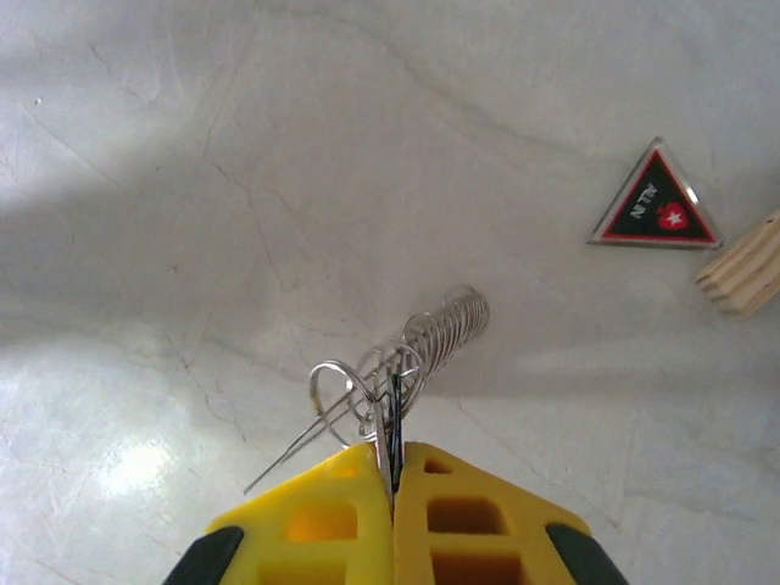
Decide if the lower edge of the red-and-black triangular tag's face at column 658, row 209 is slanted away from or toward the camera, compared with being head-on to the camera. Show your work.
Normal (right, down, forward): [-0.05, -0.14, -0.99]
Result: toward

